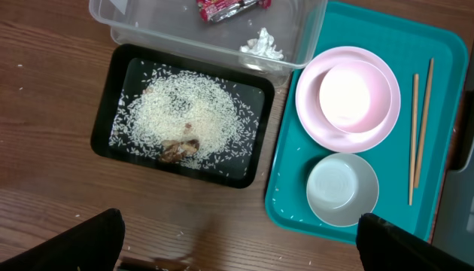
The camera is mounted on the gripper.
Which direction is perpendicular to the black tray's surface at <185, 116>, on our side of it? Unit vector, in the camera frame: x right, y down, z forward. (0.03, -0.02, -1.00)
